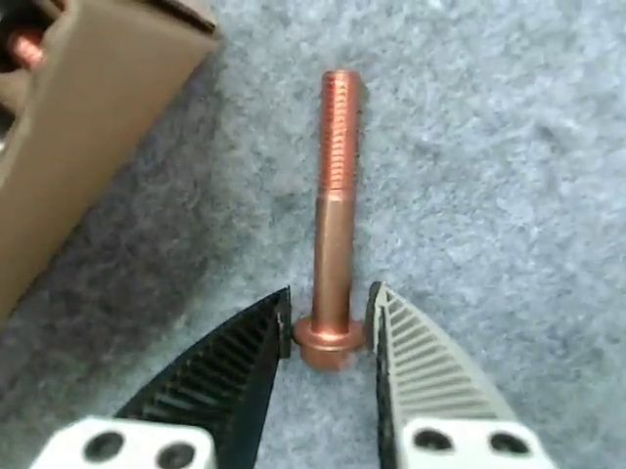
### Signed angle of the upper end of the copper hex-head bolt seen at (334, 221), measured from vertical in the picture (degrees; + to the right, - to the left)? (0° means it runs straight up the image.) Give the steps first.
Ends: upper (342, 70); lower (327, 369)
Result: 3

